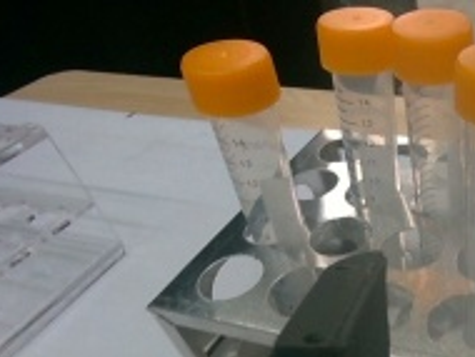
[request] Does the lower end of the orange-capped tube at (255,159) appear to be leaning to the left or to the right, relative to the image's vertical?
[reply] right
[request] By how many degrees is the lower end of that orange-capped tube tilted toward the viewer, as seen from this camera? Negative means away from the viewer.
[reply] -34
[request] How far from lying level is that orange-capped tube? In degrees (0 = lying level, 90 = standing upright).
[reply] 83°
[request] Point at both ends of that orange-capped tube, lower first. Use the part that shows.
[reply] (288,264) and (219,41)
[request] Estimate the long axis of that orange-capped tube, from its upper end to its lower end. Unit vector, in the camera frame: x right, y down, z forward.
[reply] (0.23, 0.80, 0.56)
